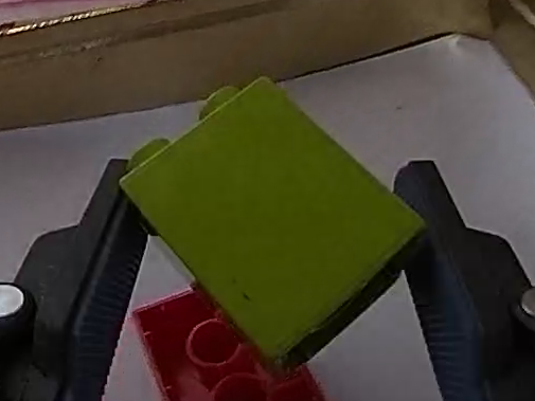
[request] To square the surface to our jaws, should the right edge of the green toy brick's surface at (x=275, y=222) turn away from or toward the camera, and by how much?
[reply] Turn it 5° away from the camera.
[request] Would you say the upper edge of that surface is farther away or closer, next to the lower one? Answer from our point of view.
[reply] Farther away.
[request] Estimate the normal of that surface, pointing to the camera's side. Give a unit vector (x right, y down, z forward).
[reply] x=-0.08, y=-0.36, z=-0.93
